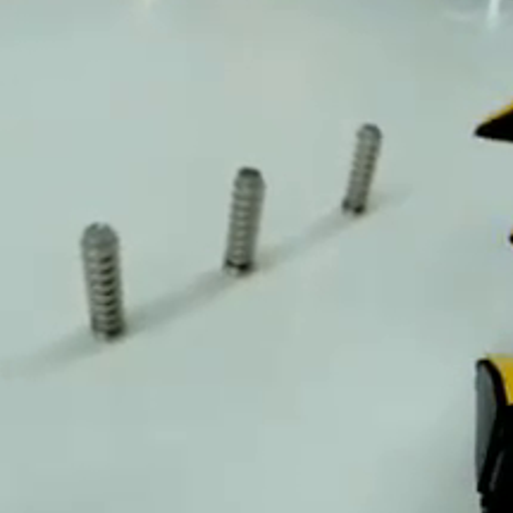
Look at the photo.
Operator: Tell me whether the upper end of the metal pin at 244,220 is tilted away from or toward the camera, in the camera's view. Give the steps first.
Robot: Ends: upper 251,168; lower 237,273
Axis, lower to upper (right, down, forward): x=0.12, y=-0.76, z=-0.63
Result: Toward the camera
